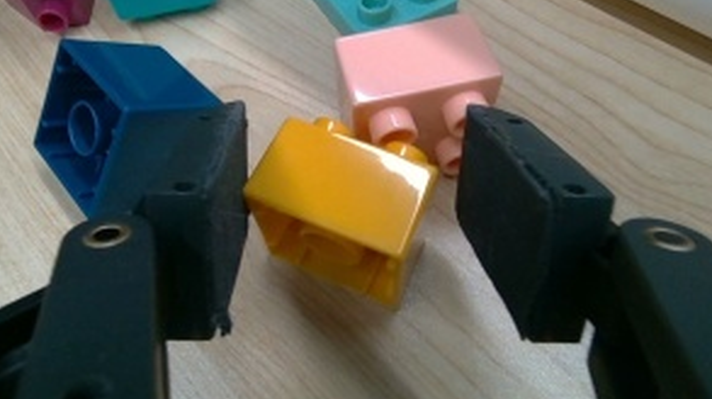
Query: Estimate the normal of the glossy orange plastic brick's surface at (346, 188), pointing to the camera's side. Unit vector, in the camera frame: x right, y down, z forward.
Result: x=-0.07, y=-0.41, z=-0.91
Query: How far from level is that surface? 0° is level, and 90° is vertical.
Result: 3°
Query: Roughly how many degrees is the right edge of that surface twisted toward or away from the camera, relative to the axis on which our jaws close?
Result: 9° toward
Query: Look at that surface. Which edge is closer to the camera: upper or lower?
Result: lower
